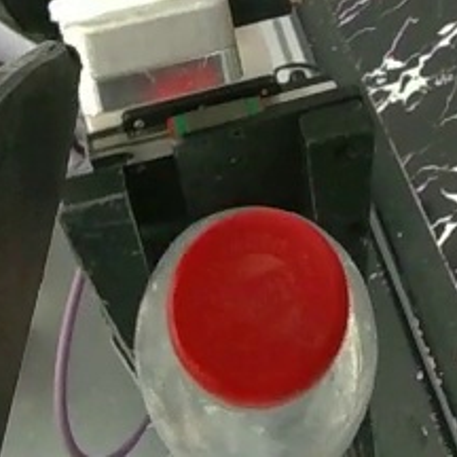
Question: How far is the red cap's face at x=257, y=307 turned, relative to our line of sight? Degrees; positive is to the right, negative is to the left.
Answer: -8

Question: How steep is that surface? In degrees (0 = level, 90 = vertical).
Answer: 42 degrees

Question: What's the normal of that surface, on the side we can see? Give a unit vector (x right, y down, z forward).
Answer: [-0.17, -0.10, -0.98]

